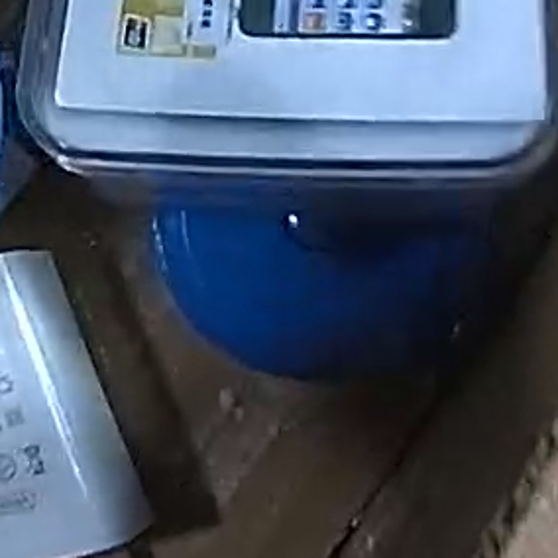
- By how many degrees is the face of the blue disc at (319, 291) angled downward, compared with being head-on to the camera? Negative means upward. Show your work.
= Normal (right, down, forward): (-0.13, 0.07, -0.99)
Result: 4
